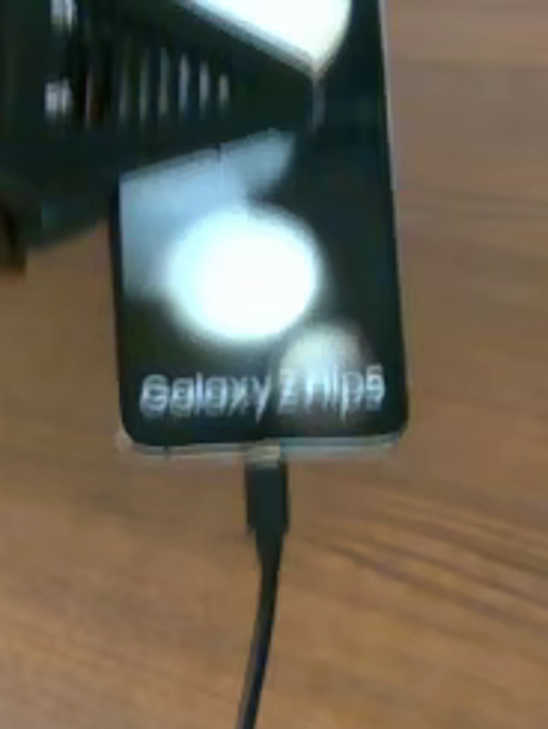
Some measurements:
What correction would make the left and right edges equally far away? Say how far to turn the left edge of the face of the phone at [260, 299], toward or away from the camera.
turn it 6° away from the camera

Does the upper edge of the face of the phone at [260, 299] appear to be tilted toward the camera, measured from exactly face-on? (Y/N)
N

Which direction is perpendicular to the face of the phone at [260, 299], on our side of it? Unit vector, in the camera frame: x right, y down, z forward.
[0.10, -0.31, -0.95]

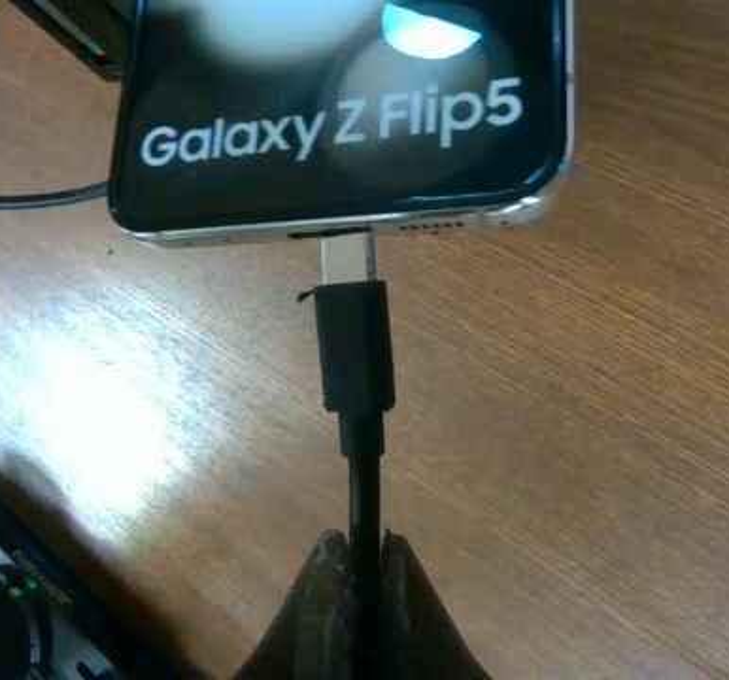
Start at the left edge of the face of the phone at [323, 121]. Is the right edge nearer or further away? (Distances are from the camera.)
nearer

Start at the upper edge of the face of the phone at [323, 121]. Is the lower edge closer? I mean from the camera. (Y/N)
Y

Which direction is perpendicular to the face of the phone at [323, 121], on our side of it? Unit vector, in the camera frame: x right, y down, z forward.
[-0.31, -0.17, -0.94]

